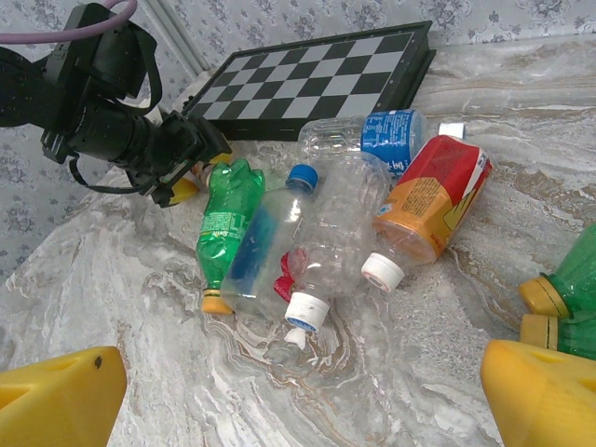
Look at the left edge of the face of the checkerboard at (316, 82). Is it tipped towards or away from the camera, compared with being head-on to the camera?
Away
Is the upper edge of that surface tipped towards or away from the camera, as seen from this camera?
Away
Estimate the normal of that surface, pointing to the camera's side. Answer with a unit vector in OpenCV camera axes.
(-0.40, -0.58, -0.71)
